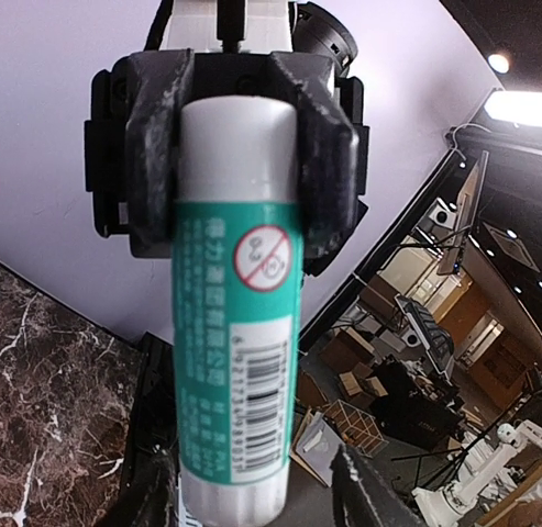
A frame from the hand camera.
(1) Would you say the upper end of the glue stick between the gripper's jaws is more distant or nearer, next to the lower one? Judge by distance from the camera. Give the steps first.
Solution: Ends: upper (241,96); lower (232,526)
Axis, lower to upper (right, down, forward): (0.04, -0.99, -0.16)
Result: nearer
